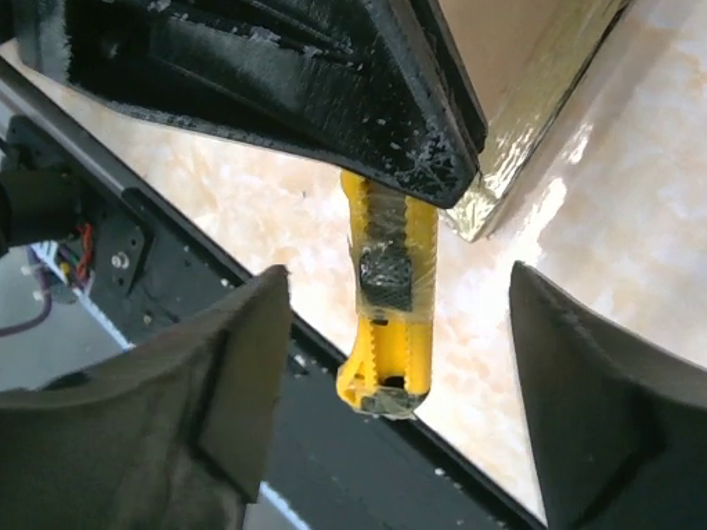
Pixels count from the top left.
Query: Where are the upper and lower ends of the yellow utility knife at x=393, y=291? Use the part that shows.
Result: x=398, y=173 and x=387, y=417
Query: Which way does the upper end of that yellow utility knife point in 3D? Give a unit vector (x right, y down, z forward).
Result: (-0.02, -0.68, -0.74)
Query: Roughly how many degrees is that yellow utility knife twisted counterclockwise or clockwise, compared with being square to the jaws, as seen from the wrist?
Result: Clockwise by 2°
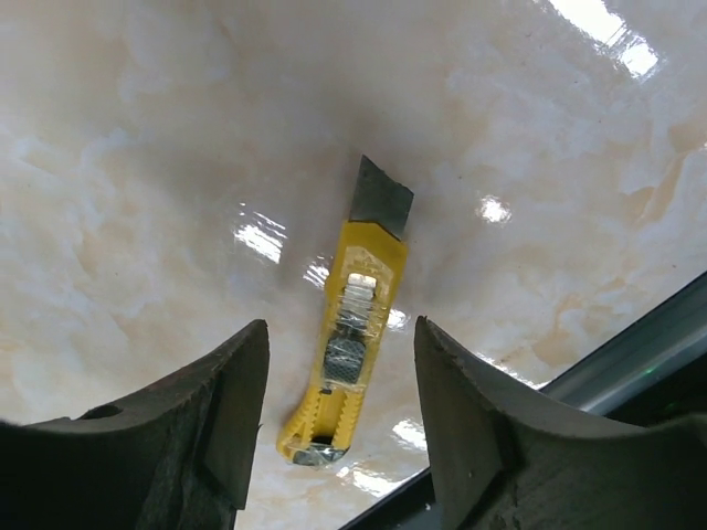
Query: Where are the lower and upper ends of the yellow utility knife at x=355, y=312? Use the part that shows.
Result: x=317, y=469 and x=391, y=163
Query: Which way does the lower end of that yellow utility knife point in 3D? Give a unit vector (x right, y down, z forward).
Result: (-0.19, 0.84, 0.51)
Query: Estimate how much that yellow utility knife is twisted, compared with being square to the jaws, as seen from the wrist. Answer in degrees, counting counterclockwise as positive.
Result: -10
